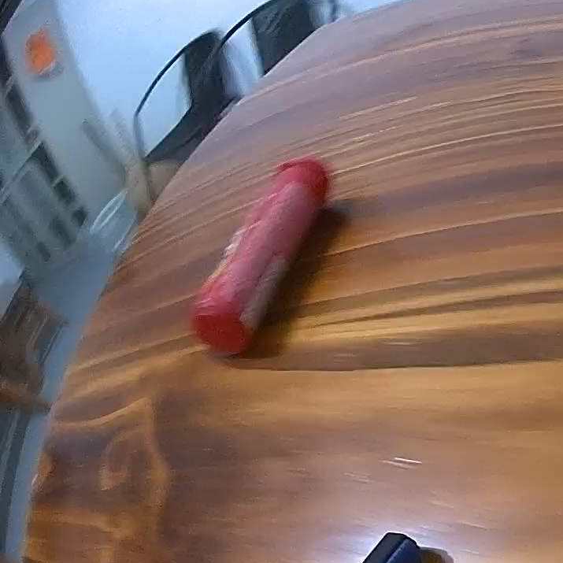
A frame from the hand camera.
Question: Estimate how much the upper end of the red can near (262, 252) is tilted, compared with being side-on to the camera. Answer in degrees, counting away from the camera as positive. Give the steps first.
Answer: Ends: upper (317, 159); lower (217, 350)
Axis, lower to upper (right, down, forward): (0.37, -0.78, 0.50)
Result: 34

